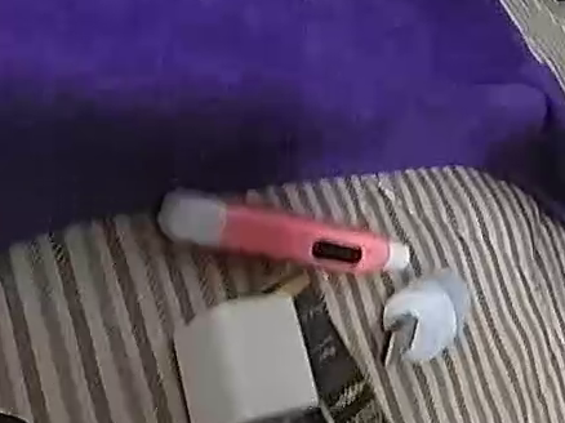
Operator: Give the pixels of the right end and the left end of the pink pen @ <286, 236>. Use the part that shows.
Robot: <411, 262> and <159, 211>
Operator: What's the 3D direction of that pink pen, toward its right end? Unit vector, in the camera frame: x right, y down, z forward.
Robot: (0.82, 0.17, 0.55)
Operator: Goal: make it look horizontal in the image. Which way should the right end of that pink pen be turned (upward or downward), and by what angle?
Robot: turn it up by 11 degrees
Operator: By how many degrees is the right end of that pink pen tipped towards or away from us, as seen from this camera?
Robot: away by 35 degrees
